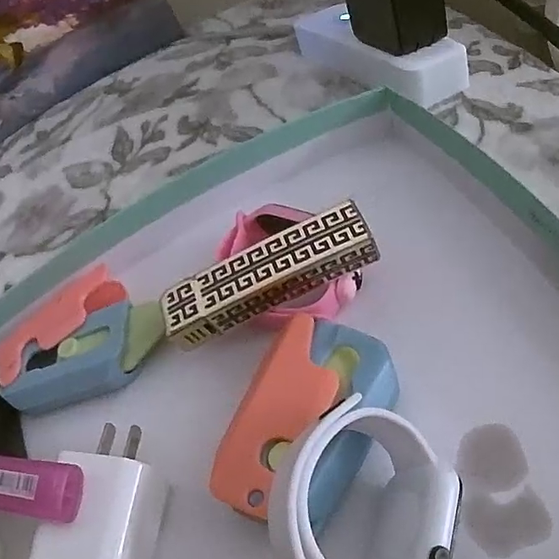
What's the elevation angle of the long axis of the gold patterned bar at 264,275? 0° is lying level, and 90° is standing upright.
7°

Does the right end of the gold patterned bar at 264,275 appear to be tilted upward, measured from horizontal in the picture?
Yep

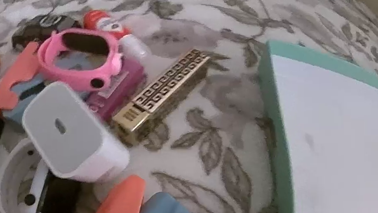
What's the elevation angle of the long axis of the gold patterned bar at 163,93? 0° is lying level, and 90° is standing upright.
0°

